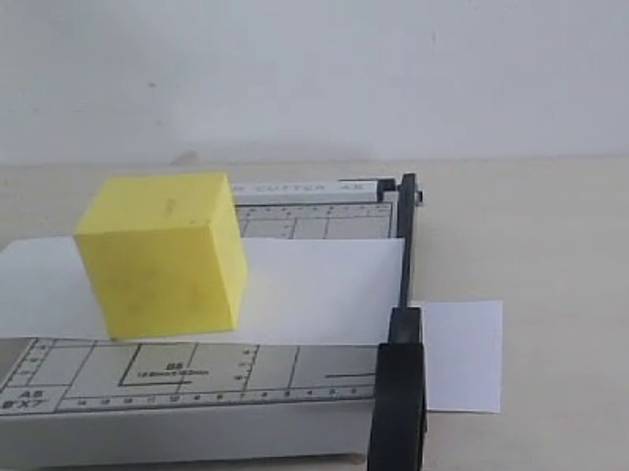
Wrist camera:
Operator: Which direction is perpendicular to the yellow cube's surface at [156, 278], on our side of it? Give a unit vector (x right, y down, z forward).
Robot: (-0.04, 0.47, -0.88)
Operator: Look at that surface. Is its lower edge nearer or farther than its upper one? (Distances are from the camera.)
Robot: farther
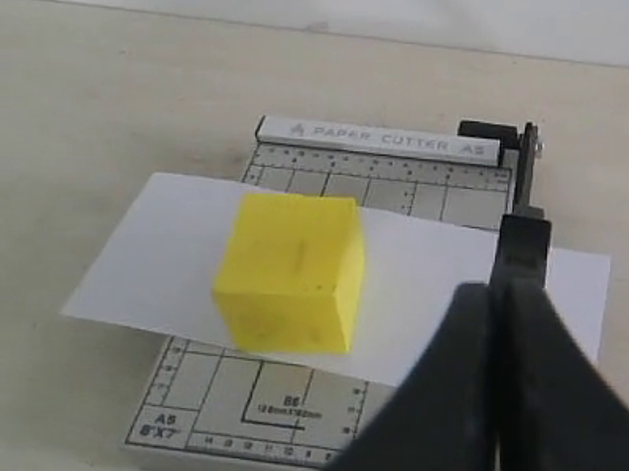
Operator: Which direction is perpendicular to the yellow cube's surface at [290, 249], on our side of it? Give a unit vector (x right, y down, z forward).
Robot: (-0.15, -0.59, -0.80)
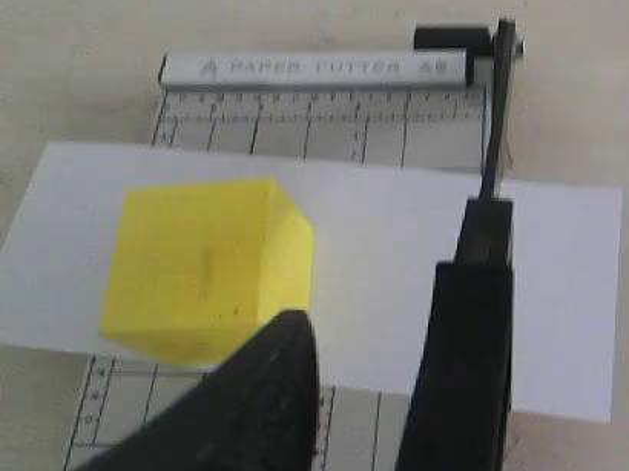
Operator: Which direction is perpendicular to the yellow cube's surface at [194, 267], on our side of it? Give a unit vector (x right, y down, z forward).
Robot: (-0.28, -0.39, -0.88)
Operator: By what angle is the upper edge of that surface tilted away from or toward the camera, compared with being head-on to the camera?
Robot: away by 23 degrees
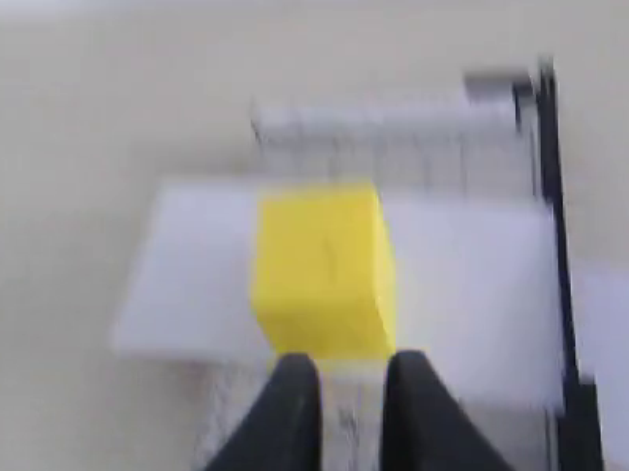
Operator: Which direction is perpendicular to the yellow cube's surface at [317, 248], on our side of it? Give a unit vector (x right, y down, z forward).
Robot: (-0.27, -0.47, -0.84)
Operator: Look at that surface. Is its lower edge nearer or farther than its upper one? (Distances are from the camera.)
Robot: nearer
